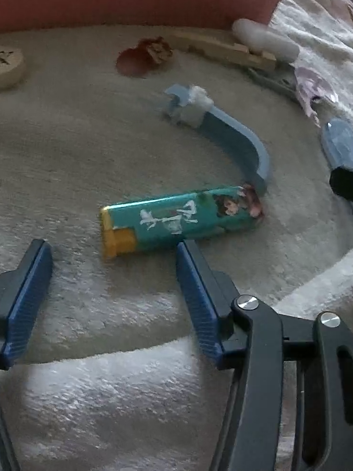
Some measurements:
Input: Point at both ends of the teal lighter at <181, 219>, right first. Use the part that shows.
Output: <260, 200> and <100, 234>
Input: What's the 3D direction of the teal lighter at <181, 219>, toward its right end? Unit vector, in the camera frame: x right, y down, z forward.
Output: [0.91, -0.20, 0.36]
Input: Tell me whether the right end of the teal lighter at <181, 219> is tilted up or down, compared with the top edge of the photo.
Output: Up.
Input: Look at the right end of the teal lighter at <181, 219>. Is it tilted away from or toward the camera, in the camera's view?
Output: Away from the camera.
